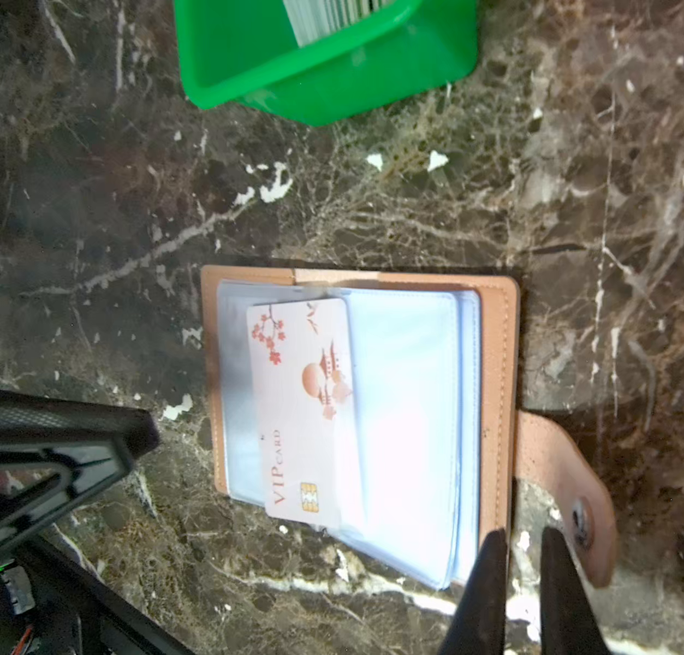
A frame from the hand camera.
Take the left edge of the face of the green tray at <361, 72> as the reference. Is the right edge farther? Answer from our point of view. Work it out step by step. Normal (right, down, forward): (0.23, 0.96, 0.14)
Result: yes
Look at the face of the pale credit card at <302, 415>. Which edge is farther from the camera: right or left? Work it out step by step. Normal (right, down, forward): (-0.74, 0.05, -0.67)
Result: left
